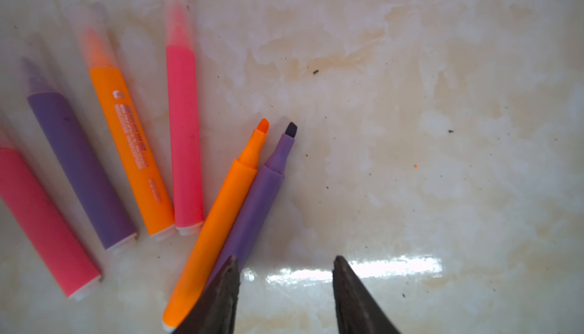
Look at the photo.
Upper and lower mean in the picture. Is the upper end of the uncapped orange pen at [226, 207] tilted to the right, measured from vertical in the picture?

Yes.

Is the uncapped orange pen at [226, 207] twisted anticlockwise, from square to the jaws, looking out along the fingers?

No.

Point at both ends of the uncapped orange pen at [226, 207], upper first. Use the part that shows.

[267, 119] and [171, 328]

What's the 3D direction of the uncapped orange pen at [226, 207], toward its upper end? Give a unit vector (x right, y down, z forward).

(0.44, -0.90, -0.06)

